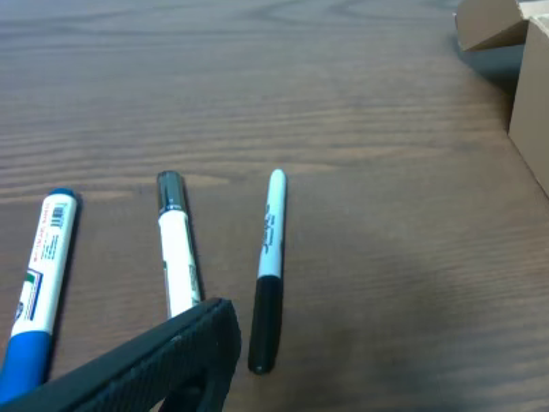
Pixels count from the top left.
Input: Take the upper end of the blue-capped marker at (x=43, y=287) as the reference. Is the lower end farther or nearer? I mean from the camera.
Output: Nearer
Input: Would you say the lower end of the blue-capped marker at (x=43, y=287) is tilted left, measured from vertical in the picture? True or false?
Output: True
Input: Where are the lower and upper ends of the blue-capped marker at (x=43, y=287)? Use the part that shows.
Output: (x=22, y=399) and (x=60, y=188)
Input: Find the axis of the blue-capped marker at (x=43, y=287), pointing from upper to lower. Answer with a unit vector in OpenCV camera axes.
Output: x=0.18, y=0.73, z=-0.66
